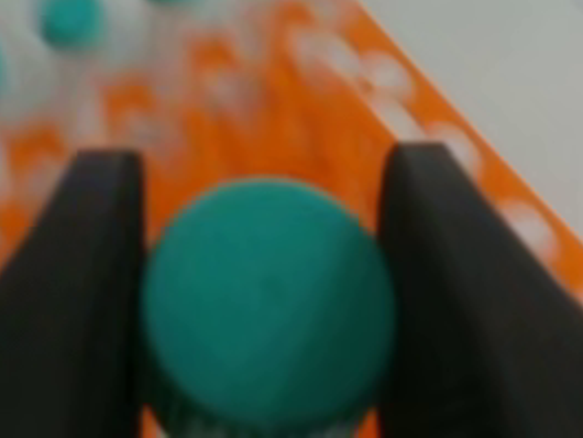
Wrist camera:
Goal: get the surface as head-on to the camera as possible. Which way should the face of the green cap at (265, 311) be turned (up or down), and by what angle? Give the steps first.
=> Normal (right, down, forward): [0.15, -0.57, -0.81]
Result: turn it down by 31 deg
